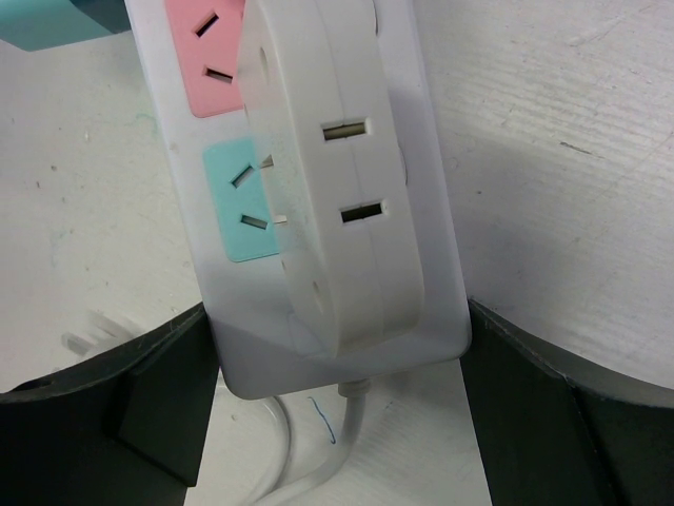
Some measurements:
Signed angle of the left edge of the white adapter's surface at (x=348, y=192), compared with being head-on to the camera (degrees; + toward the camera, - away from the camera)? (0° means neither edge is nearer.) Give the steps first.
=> Normal (right, down, forward): (0.08, 0.12, -0.99)
Result: 6
